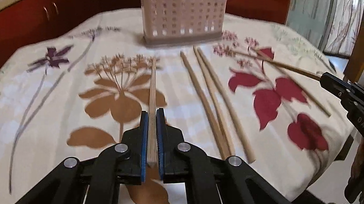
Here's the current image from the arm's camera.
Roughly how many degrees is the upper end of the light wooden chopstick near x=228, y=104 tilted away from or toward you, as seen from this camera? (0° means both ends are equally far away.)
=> 40° away
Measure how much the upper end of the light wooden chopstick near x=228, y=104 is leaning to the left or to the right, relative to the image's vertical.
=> 26° left
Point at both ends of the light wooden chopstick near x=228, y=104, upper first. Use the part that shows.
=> x=198, y=47 and x=253, y=162
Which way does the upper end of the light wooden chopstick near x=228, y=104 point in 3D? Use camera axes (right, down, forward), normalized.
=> x=-0.19, y=-0.74, z=0.65
